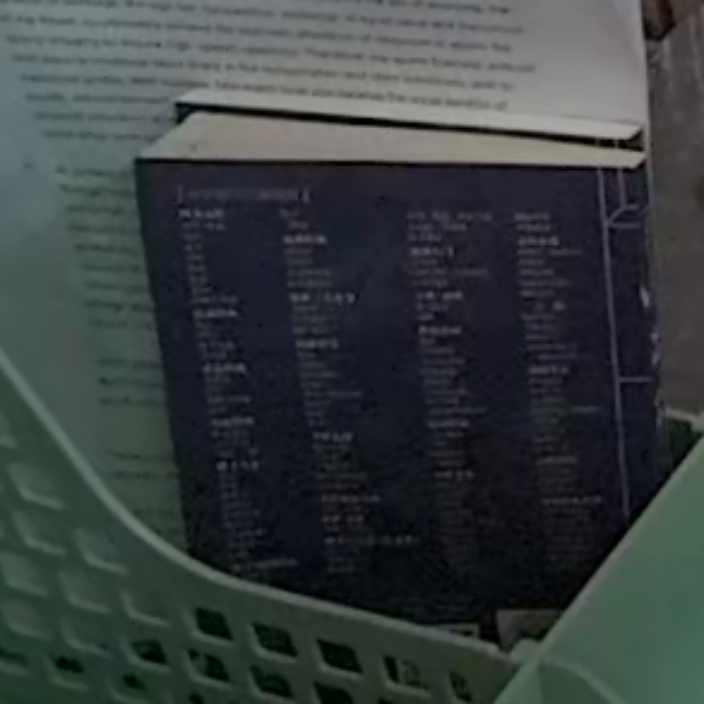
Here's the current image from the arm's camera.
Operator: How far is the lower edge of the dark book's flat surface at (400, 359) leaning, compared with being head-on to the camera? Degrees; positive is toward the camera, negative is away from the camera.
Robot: -35
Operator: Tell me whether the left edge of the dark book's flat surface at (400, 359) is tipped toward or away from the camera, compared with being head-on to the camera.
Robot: Away.
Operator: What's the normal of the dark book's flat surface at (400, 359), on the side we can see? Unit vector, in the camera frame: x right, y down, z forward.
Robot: [-0.41, 0.52, -0.75]
